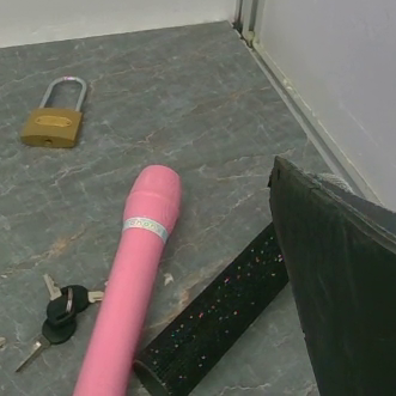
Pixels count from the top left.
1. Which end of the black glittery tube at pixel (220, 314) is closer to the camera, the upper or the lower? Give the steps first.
Ends: lower (148, 392); upper (289, 239)
Axis, upper to lower (right, down, forward): [-0.64, 0.55, -0.53]
Result: The lower end
